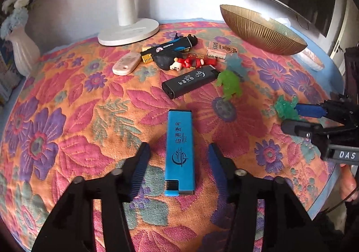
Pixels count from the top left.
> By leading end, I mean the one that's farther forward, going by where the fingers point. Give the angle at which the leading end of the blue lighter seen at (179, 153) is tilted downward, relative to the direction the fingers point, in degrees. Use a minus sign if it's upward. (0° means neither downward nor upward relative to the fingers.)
-37
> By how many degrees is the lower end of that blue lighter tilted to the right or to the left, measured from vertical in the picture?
0 degrees.
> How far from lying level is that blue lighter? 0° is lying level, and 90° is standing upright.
1 degree.
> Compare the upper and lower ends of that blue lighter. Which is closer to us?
Lower.
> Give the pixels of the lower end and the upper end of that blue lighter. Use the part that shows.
(179, 196) and (180, 109)
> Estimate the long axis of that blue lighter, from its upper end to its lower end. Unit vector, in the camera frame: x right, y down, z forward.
[-0.01, 0.86, -0.52]
